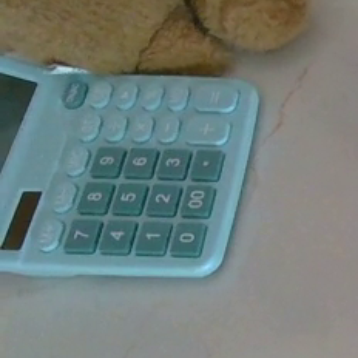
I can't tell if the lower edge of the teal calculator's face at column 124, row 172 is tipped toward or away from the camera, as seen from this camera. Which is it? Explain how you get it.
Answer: Normal (right, down, forward): (-0.36, -0.51, -0.78)
Result: Toward.
